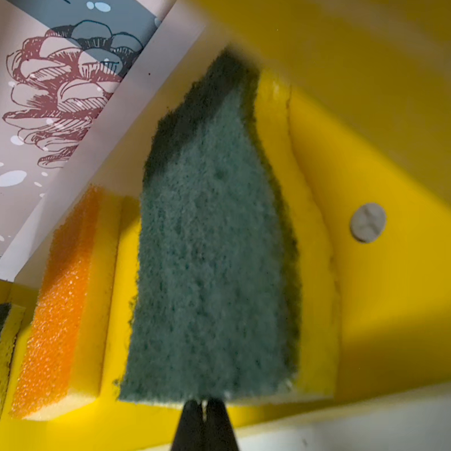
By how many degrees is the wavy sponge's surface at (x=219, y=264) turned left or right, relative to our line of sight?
Left by 48 deg.

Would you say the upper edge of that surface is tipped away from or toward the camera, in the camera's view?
Away from the camera.

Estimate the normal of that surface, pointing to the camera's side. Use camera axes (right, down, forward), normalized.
(-0.71, -0.29, -0.63)

